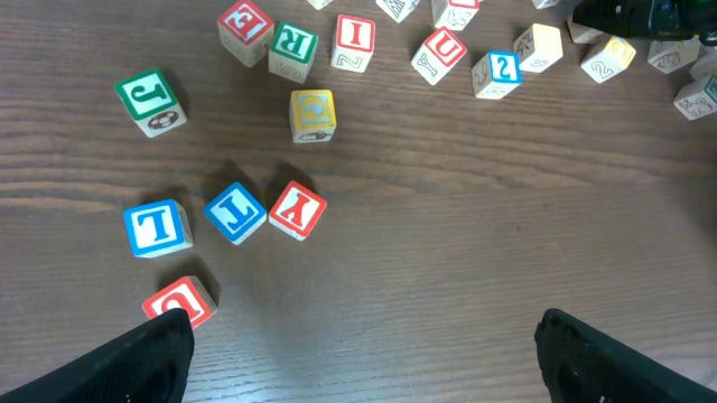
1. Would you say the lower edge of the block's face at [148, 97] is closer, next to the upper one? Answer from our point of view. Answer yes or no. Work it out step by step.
Normal (right, down, forward): [0.24, -0.16, -0.96]
Result: Yes
